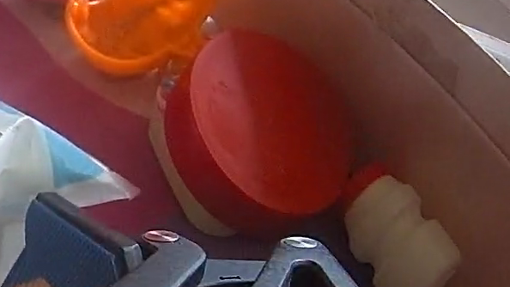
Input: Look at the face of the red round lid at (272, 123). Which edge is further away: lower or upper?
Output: upper
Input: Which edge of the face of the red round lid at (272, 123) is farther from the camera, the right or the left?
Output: right
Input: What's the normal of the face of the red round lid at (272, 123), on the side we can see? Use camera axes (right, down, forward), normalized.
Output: [0.51, -0.47, -0.72]
